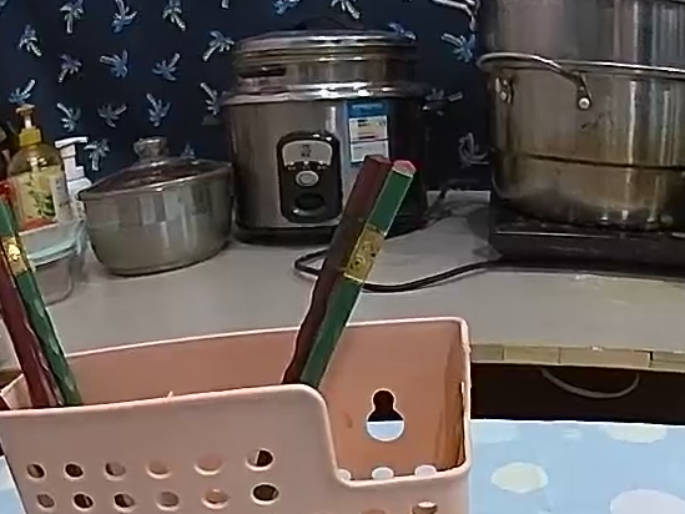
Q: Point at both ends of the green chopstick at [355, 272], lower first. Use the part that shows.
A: [307, 385] and [407, 161]
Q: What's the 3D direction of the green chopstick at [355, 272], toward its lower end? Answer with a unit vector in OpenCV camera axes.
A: [-0.36, 0.88, 0.31]
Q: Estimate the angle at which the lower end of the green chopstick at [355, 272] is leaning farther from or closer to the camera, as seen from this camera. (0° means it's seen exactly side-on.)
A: farther by 19°
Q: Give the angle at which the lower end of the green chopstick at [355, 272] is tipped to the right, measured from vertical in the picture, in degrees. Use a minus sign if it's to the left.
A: -24
